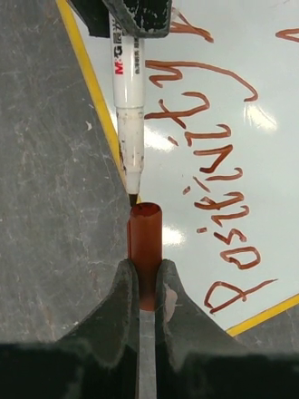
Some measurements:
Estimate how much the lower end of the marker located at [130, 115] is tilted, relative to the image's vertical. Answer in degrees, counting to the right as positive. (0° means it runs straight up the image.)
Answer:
3
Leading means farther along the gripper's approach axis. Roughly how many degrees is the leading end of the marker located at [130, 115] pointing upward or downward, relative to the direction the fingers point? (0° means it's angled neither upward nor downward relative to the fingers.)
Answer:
68° up.
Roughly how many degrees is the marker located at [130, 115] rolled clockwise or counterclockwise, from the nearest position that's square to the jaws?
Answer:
1° CCW.
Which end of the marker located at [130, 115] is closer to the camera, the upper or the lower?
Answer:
Upper.
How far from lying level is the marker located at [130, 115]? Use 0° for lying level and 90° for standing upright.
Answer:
13°.
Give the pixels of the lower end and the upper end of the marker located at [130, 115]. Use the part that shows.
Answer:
[134, 205] and [125, 16]
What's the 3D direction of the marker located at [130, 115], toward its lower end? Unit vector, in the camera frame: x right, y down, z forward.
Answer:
x=0.02, y=0.90, z=0.44
